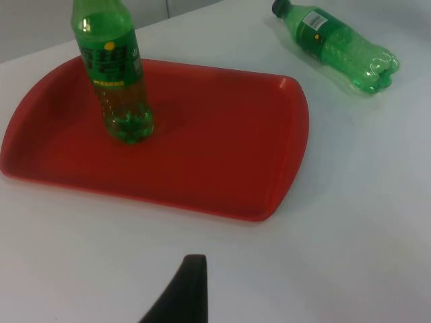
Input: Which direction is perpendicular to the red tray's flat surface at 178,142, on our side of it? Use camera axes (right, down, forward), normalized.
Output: [-0.04, -0.66, -0.75]
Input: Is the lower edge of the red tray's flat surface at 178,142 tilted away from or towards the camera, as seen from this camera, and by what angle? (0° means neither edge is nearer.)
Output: 44° towards
